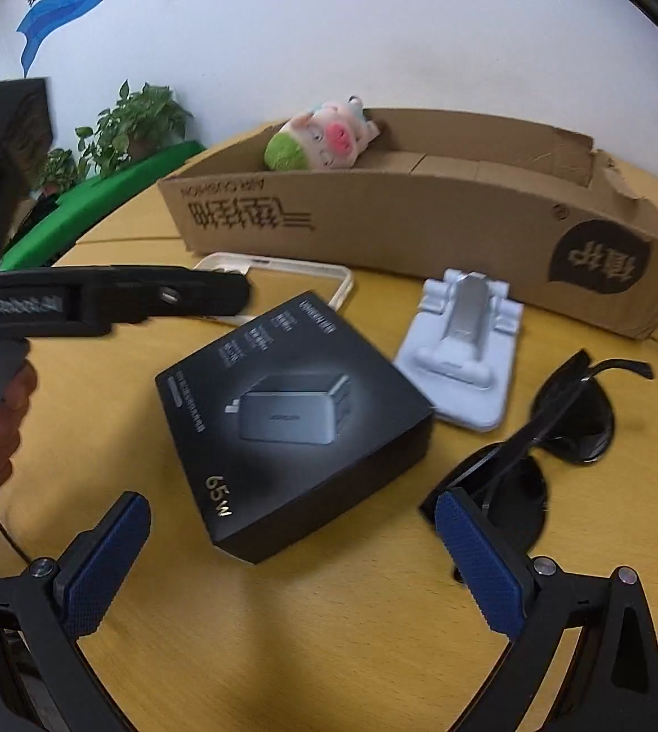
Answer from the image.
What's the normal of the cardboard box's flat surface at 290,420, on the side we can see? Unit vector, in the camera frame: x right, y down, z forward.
[-0.15, -0.64, -0.76]
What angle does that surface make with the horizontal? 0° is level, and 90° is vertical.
0 degrees
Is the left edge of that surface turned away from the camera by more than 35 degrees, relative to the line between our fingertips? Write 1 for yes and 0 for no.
0
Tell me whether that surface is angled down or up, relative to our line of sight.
up
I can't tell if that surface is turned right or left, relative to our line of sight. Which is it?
left
